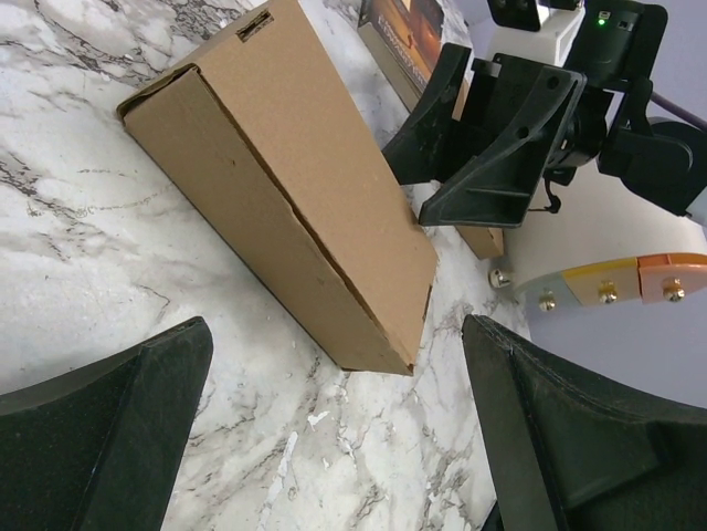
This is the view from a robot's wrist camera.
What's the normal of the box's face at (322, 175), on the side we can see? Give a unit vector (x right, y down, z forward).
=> (0.83, -0.17, -0.53)
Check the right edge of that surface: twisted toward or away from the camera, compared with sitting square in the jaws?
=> Away from the camera
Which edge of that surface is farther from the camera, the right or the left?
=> The right edge
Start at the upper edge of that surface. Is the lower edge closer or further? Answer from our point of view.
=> Closer
